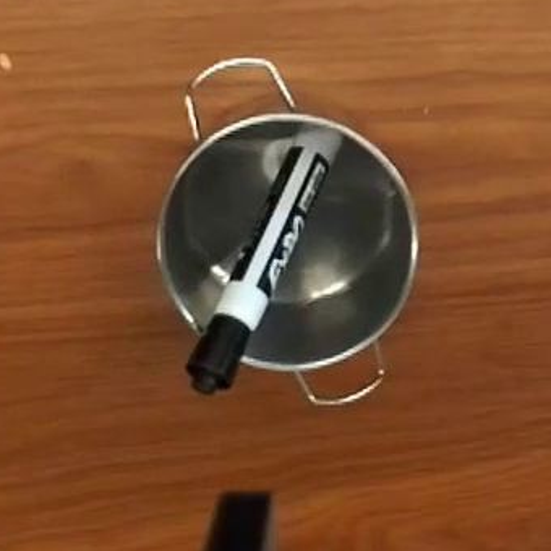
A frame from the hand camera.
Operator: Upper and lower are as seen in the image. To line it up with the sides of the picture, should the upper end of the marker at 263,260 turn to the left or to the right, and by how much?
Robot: Turn it left by 25°
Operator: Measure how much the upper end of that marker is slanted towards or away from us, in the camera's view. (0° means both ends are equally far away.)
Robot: Away by 30°
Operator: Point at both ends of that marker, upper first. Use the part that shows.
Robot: 326,126 and 201,393
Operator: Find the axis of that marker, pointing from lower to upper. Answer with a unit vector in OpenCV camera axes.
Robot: (0.37, -0.79, 0.48)
